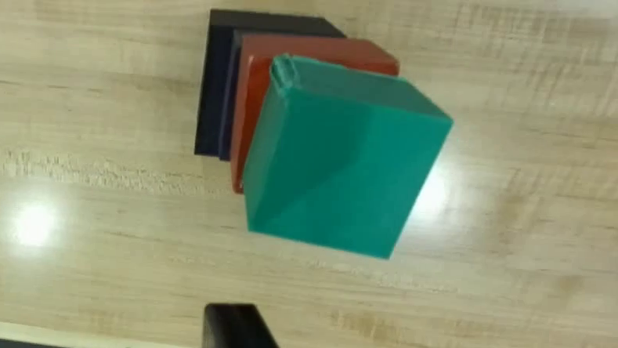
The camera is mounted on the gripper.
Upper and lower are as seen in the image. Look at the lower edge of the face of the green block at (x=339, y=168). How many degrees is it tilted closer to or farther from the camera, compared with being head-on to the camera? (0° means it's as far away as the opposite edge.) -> Farther by 23°
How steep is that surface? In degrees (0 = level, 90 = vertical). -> 2°
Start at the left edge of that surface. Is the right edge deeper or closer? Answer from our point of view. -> Deeper
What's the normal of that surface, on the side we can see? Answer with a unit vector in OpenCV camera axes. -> [0.10, 0.39, -0.92]
